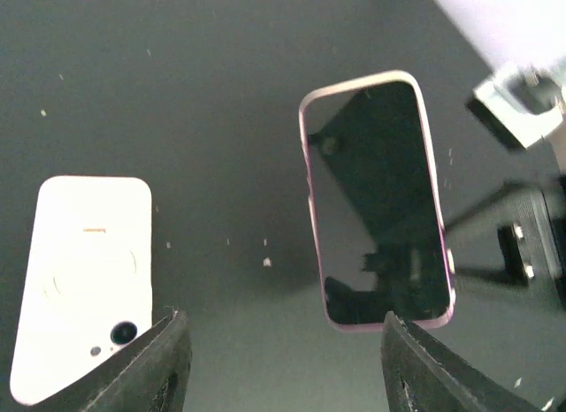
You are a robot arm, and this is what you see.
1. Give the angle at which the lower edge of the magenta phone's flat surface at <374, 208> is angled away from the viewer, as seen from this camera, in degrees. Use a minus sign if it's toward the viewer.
-7
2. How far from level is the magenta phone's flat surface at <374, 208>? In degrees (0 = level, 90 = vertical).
40 deg.
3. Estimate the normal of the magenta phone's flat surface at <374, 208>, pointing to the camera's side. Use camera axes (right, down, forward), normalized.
[-0.28, -0.12, -0.95]
